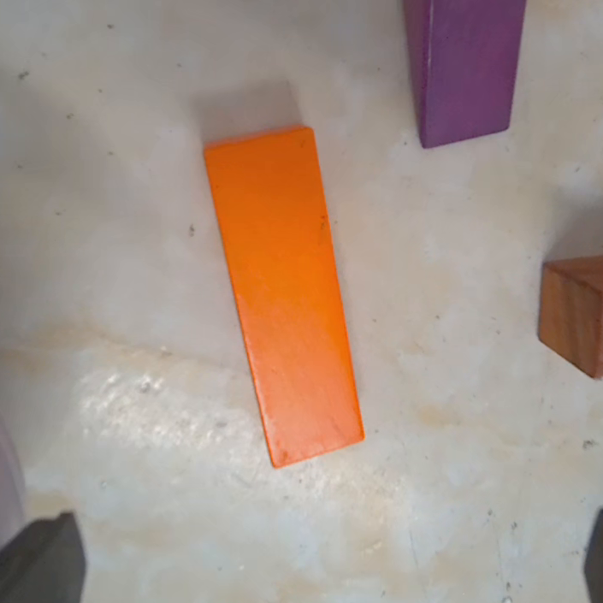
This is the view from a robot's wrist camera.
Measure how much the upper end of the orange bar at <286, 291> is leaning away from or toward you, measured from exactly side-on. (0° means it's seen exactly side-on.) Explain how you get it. Ends: upper <260, 133>; lower <314, 460>
Axis, lower to upper (right, down, forward): x=-0.16, y=-0.91, z=-0.37
Result: toward by 22 deg
